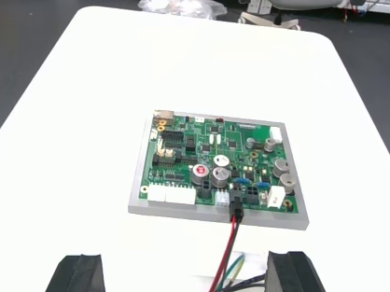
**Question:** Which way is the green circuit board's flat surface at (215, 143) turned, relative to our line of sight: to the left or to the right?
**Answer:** right

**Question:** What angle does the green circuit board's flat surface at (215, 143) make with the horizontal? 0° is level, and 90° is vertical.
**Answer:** 1°

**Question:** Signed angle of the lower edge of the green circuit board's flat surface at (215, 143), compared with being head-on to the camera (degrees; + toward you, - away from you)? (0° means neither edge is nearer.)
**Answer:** 47

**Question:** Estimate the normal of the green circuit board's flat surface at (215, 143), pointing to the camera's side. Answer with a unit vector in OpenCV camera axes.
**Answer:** [0.12, -0.71, -0.69]

